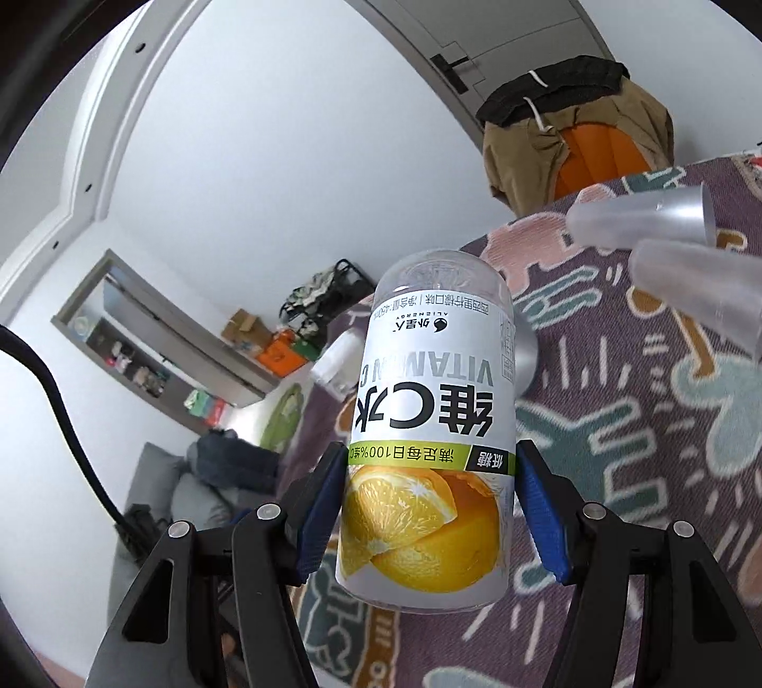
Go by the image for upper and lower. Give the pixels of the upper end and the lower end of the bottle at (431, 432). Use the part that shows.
(440, 250) and (420, 613)
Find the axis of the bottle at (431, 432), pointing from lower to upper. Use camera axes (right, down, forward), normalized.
x=0.11, y=-0.90, z=0.42
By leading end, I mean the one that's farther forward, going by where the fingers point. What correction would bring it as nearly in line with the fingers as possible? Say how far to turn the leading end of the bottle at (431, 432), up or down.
Turn it down by 53 deg.
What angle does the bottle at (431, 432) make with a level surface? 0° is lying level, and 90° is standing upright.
13 deg.
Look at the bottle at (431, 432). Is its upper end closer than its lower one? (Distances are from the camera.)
No.
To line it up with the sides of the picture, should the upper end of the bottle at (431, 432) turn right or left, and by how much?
Turn it left by 3 deg.
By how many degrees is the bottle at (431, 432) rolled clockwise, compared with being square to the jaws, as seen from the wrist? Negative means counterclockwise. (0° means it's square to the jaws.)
4
